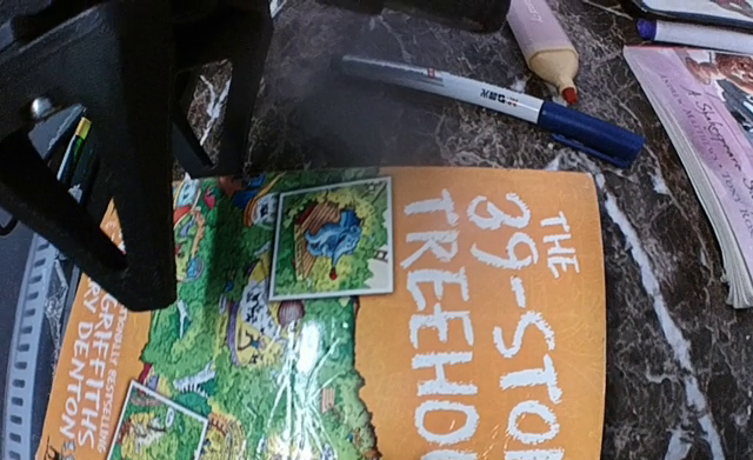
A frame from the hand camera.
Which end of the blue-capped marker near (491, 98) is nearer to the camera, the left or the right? Right.
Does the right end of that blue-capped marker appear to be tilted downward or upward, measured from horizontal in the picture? Down.
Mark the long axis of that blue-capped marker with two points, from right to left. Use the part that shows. (640, 155) and (337, 61)
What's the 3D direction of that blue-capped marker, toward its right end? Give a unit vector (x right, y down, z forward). x=0.83, y=0.37, z=-0.41
